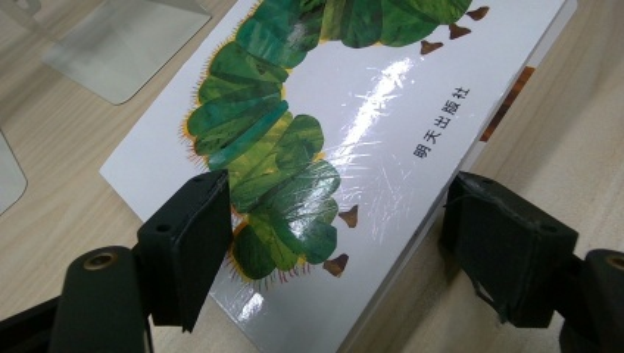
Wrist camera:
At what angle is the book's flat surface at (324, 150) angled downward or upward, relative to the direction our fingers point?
41° upward
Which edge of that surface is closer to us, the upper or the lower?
The lower edge
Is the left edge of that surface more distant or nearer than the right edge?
More distant
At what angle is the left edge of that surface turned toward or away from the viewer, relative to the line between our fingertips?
18° away from the viewer
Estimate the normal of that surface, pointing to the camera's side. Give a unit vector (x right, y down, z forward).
[-0.31, -0.37, -0.87]
